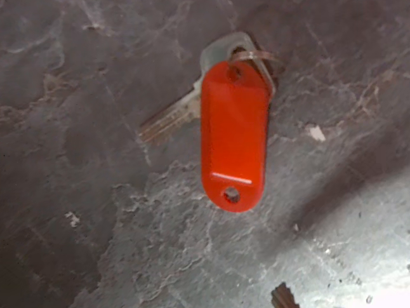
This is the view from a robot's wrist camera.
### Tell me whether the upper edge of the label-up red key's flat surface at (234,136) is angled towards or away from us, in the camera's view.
Towards

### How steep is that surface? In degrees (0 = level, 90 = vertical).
4 deg

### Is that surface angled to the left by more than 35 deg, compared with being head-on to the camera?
No

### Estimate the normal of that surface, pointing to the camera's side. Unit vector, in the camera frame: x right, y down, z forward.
x=-0.38, y=0.30, z=-0.88

